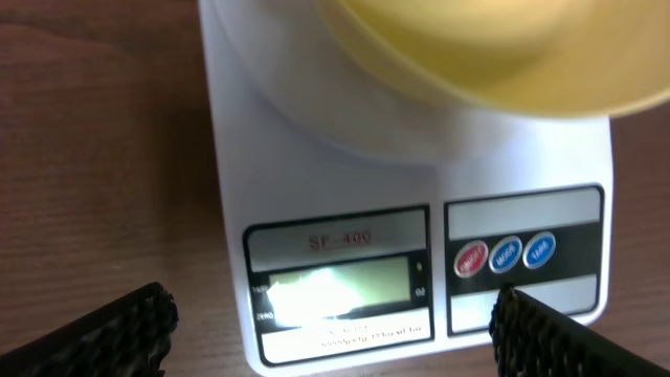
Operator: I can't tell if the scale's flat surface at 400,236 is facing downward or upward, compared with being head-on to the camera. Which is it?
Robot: down
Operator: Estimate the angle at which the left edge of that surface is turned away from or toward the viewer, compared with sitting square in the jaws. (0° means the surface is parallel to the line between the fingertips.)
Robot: toward by 8°
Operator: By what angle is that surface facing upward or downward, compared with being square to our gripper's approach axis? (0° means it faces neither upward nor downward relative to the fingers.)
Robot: up by 17°
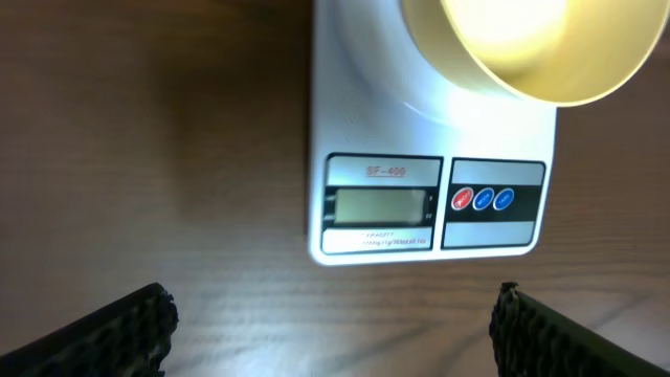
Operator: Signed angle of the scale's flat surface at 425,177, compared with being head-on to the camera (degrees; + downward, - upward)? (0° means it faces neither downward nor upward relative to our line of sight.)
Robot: 11
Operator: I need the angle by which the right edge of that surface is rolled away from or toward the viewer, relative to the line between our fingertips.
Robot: away by 15°
